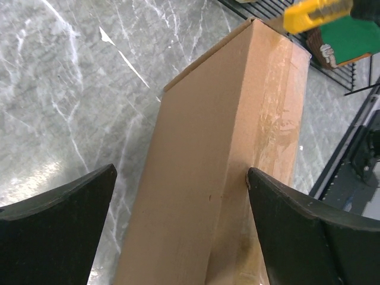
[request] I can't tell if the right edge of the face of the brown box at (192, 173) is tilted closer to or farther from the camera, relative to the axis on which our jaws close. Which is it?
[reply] closer
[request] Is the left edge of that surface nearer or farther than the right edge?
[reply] farther
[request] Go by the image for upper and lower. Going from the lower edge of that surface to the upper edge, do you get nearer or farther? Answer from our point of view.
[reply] farther
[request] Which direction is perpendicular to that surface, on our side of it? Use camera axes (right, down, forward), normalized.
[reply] x=-0.86, y=-0.30, z=-0.42
